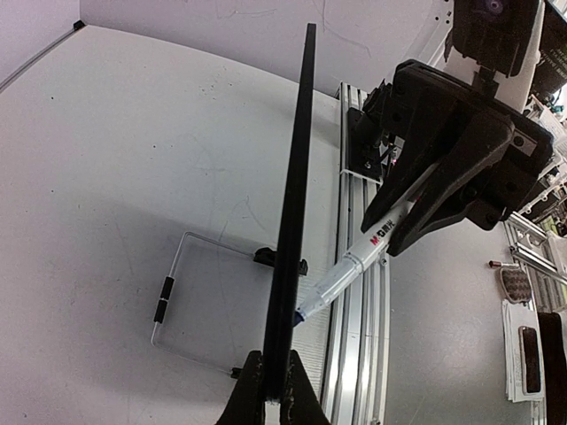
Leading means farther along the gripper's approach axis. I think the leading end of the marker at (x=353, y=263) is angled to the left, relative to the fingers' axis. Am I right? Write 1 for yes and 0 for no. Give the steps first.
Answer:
Ends: upper (x=409, y=199); lower (x=293, y=323)
Axis, lower to upper (right, down, forward): x=0.71, y=-0.56, z=0.43
Fingers: x=-0.02, y=-0.45, z=0.89
Result: 0
